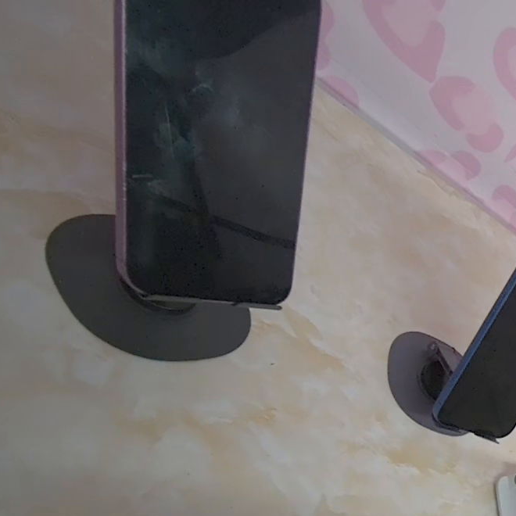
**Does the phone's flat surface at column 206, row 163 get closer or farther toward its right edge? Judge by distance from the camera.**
Farther.

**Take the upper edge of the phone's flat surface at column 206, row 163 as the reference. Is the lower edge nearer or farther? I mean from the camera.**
Farther.

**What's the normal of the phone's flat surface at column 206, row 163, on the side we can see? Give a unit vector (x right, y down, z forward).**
(0.40, 0.29, -0.87)

